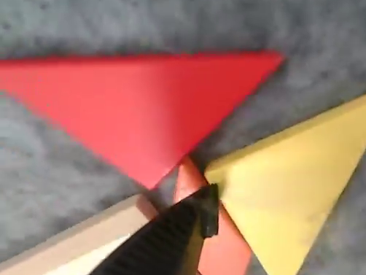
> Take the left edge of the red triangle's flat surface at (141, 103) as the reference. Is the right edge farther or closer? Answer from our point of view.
closer
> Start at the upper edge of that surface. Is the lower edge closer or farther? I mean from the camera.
farther
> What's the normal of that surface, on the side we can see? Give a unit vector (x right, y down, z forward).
[-0.20, 0.46, -0.87]
